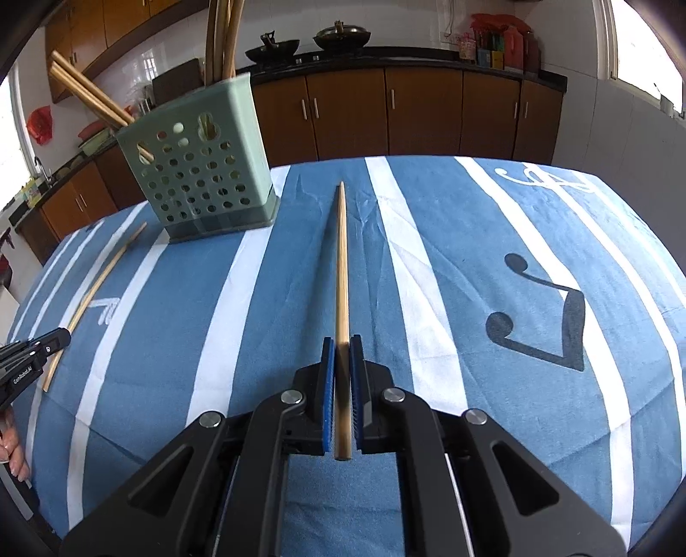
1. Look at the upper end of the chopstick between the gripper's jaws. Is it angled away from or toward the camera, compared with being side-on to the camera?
Away
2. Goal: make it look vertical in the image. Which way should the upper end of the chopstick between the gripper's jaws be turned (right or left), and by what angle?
0 deg
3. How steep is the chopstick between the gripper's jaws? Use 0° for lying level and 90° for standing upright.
2 deg
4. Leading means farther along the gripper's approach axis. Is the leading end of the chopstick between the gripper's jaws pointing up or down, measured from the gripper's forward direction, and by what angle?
Up by 30 deg
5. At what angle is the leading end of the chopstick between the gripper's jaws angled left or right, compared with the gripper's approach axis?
0 deg
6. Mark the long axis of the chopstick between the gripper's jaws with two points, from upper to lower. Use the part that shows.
(342, 181) and (343, 460)
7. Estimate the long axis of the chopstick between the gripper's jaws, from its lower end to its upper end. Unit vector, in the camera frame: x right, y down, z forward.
(0.00, -0.71, 0.70)
